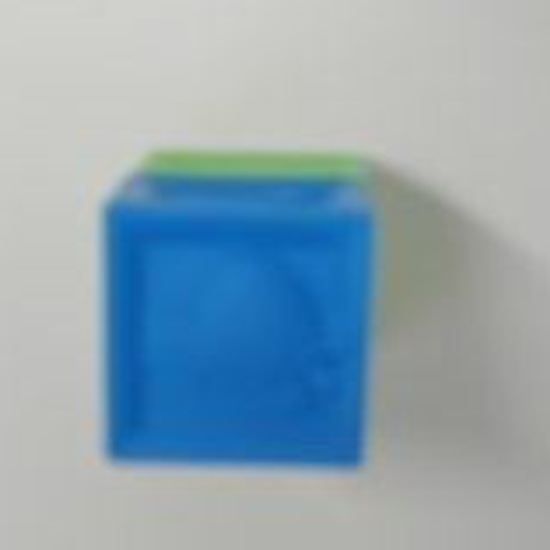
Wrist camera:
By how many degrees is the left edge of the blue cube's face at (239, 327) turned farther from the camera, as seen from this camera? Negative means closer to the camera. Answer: 0
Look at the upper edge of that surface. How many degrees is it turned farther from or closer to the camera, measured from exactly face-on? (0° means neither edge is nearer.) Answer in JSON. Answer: {"direction": "closer", "degrees": 7}
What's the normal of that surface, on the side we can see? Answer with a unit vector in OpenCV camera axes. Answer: x=0.02, y=0.09, z=-1.00
